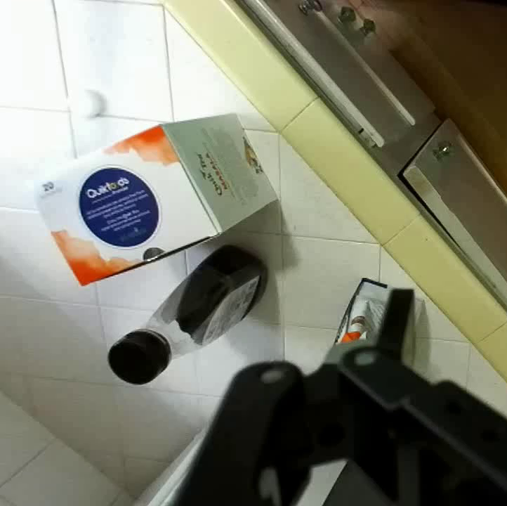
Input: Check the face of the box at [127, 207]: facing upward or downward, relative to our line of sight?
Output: down
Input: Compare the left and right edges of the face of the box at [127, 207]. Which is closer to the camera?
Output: right
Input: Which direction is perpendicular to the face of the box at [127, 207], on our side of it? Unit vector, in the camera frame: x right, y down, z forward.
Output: x=-0.34, y=0.32, z=-0.89
